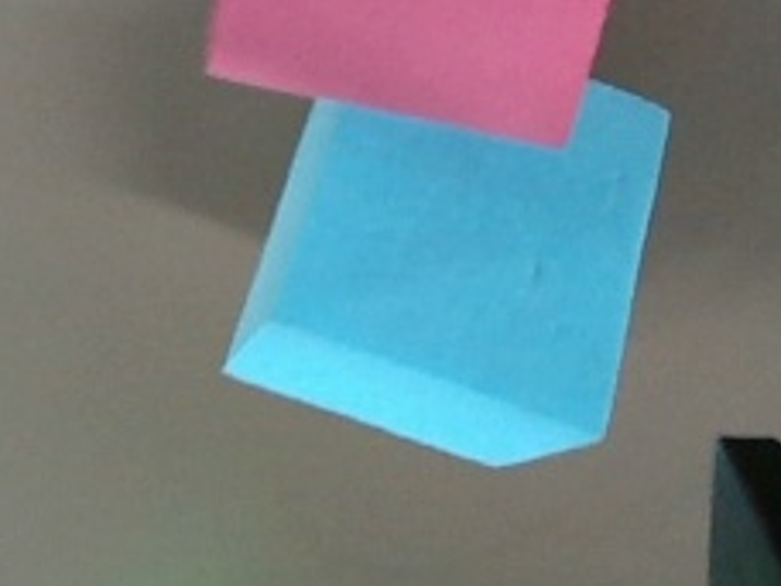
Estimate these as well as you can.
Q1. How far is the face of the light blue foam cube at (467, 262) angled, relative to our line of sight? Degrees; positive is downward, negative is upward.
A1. -15

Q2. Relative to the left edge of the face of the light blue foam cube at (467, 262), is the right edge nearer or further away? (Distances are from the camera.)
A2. further away

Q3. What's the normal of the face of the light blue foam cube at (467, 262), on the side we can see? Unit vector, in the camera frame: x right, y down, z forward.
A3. x=0.18, y=-0.22, z=-0.96

